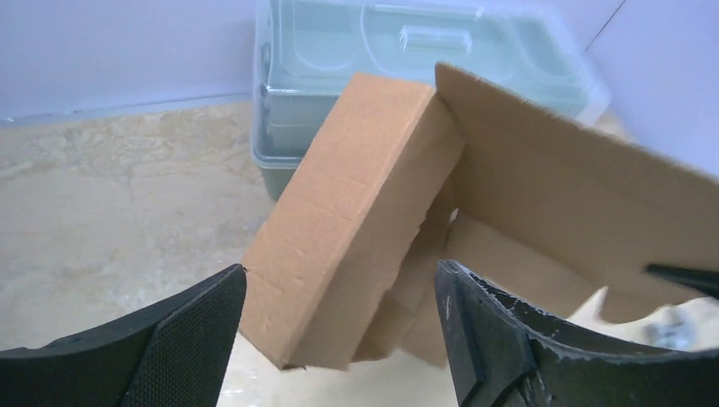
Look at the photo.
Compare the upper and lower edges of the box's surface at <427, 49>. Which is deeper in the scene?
the upper edge
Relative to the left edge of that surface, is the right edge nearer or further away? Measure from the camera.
further away
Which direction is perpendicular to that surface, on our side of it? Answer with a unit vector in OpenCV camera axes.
[0.13, -0.47, -0.87]
